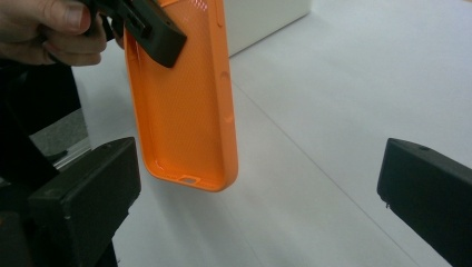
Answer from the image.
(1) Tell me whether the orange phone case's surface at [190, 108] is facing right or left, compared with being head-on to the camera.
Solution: Left
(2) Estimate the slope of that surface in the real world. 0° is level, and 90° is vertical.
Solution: 52°
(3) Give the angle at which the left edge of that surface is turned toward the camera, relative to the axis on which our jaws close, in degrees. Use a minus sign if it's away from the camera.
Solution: -31
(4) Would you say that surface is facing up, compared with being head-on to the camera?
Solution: No
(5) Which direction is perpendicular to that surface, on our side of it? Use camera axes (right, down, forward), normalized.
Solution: (-0.52, 0.25, -0.82)
